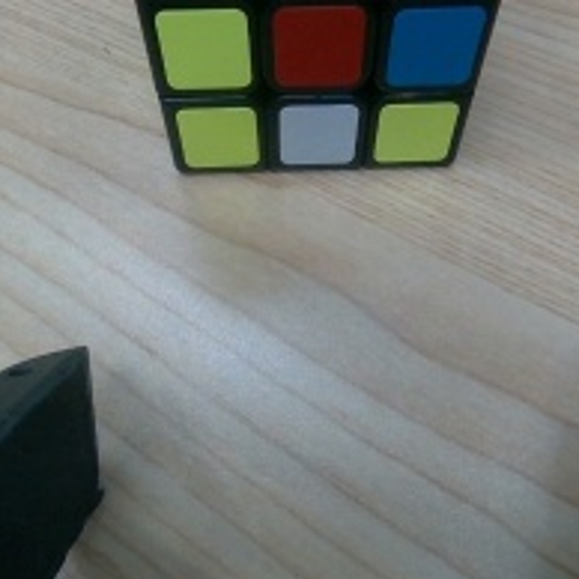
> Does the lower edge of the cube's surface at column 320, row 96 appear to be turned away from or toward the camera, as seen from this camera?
Away from the camera.
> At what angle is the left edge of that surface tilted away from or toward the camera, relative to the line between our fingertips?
2° toward the camera.
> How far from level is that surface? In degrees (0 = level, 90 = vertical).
85°.
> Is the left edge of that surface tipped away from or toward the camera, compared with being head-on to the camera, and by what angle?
4° toward the camera.
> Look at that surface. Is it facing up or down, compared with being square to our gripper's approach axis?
Down.
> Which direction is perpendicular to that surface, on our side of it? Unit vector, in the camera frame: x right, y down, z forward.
x=0.03, y=0.78, z=-0.62
